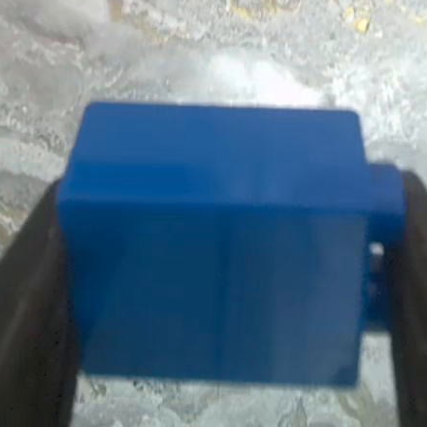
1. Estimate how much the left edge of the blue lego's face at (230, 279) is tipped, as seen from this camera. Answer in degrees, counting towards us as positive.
-4
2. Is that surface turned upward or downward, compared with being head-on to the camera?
Down
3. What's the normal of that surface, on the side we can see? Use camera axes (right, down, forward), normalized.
x=-0.07, y=0.71, z=-0.70
